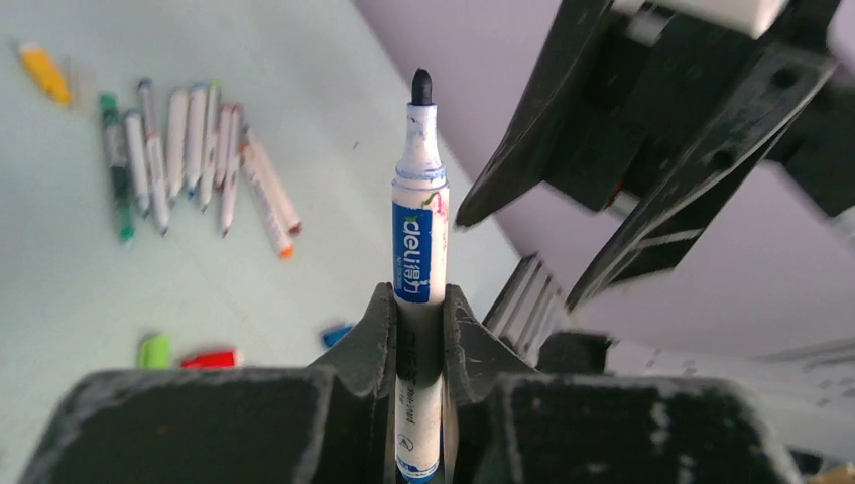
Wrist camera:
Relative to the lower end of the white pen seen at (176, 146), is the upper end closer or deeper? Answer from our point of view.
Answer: deeper
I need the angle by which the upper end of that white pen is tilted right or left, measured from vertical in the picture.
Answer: right by 3°
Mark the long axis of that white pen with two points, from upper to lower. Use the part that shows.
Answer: (179, 87) and (173, 204)
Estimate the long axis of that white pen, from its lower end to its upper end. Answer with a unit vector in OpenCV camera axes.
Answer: (-0.18, -0.91, 0.37)
